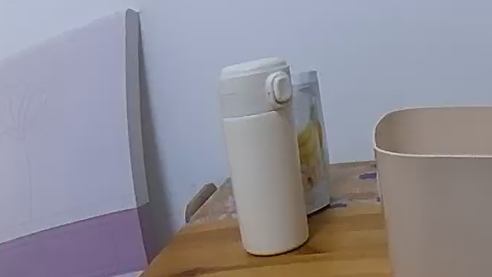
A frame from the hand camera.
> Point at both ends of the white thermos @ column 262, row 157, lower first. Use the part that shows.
column 273, row 255 and column 254, row 60
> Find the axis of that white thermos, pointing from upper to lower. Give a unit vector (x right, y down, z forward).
(0.13, 0.97, 0.22)
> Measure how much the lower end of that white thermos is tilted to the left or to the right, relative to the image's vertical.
Right by 6°
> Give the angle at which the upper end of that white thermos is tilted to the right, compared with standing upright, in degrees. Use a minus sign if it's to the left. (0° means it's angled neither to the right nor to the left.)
2
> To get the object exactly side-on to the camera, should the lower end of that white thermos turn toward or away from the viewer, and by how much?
Turn it toward the viewer by 15°
